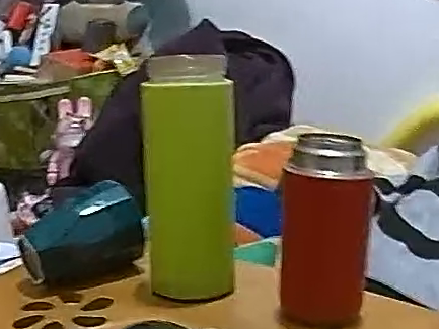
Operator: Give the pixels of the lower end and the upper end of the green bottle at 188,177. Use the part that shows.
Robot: 193,301 and 182,55
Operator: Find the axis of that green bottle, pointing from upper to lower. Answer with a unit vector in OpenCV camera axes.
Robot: x=0.02, y=0.98, z=0.19
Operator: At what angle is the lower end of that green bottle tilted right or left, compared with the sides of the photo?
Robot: 2° right
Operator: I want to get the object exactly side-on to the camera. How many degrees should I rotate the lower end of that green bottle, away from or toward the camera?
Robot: turn it 13° toward the camera
